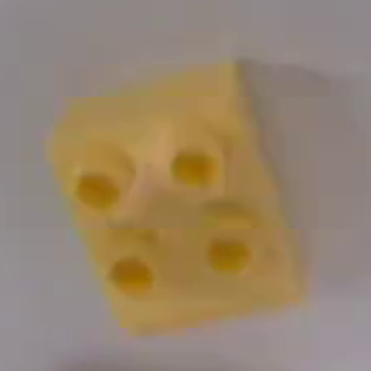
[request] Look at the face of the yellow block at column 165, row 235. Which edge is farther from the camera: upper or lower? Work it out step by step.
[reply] Normal (right, down, forward): [-0.03, 0.45, -0.89]
Result: The lower edge.
